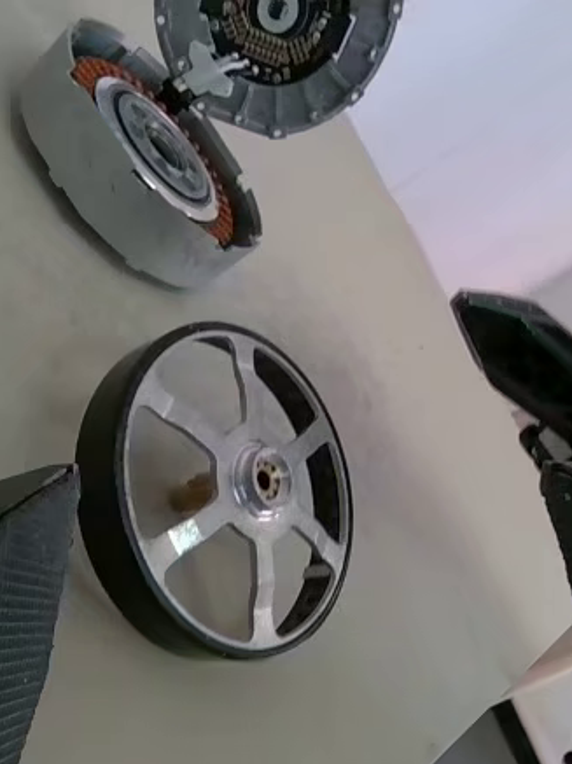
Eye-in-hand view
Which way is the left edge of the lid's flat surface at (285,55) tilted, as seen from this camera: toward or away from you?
Toward me
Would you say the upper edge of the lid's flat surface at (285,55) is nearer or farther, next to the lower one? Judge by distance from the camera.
Nearer
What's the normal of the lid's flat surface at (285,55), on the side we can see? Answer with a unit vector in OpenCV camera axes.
[0.18, 0.58, -0.79]
